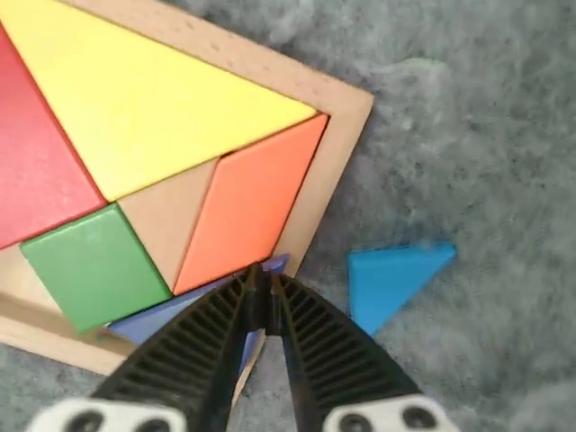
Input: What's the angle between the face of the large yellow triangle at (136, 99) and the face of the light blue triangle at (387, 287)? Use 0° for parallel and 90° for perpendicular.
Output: 1 deg
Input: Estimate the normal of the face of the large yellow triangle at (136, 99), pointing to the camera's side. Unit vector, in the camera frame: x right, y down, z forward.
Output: (-0.01, 0.27, -0.96)
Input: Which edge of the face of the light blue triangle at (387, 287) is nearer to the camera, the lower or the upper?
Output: the upper edge
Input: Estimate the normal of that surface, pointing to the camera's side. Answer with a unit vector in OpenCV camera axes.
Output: (-0.01, 0.25, -0.97)
